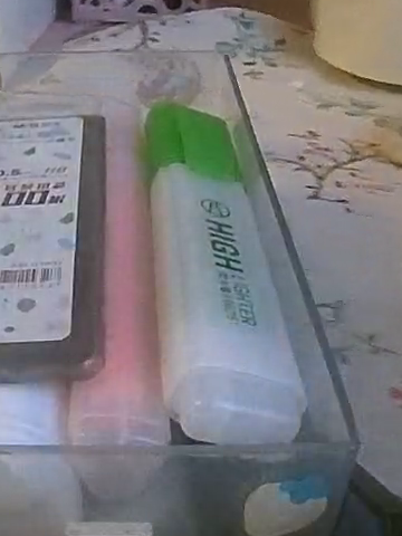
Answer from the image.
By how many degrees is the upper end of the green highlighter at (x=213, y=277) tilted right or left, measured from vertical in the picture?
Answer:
Left by 10°
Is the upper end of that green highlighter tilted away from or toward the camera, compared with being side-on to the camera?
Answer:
Away
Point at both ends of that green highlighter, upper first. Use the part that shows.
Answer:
(x=181, y=102) and (x=242, y=453)
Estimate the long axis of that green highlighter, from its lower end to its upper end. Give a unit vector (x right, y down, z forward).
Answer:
x=-0.08, y=-0.52, z=0.85
